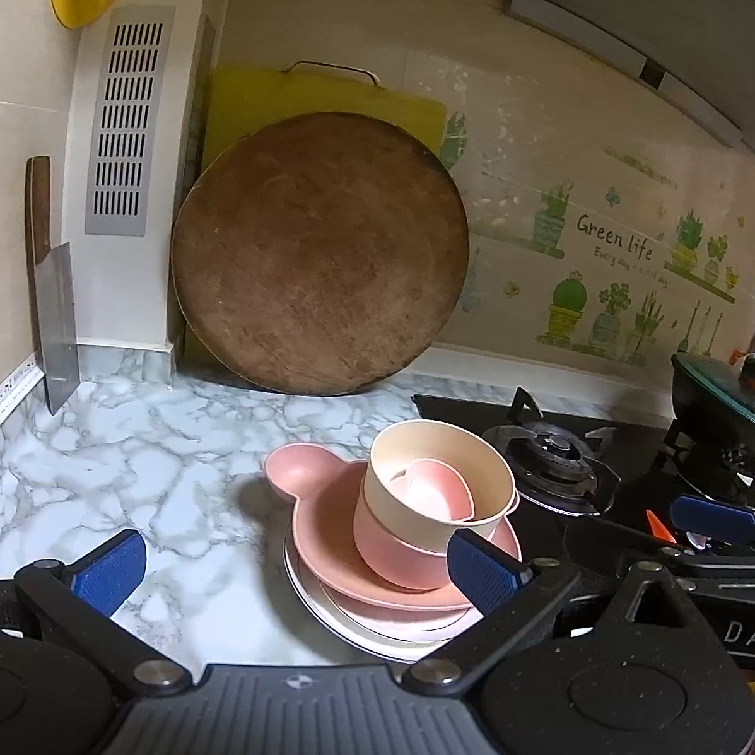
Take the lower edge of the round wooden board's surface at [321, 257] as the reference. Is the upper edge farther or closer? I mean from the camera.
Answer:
Closer
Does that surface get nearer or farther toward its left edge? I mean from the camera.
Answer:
Nearer
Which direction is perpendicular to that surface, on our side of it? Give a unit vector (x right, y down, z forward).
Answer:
(0.29, 0.48, -0.83)
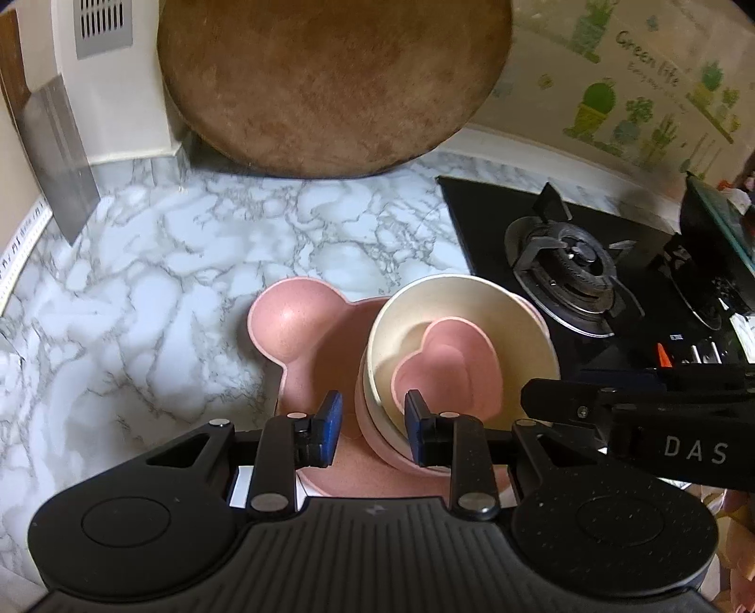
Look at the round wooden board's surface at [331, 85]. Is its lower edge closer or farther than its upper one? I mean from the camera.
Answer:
Farther
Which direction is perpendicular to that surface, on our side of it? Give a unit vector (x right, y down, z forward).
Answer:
(0.21, 0.84, -0.50)
